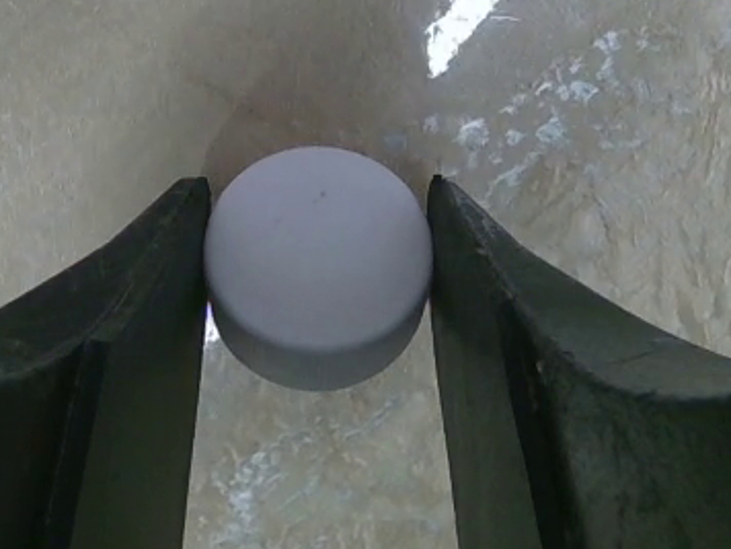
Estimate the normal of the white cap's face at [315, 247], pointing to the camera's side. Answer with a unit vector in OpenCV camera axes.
x=0.07, y=-0.39, z=-0.92
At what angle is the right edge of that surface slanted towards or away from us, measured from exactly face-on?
1° away from us.
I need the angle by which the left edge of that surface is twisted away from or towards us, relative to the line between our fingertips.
2° towards us.
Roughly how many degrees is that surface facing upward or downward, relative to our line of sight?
25° upward.
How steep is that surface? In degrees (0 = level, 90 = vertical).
49°.
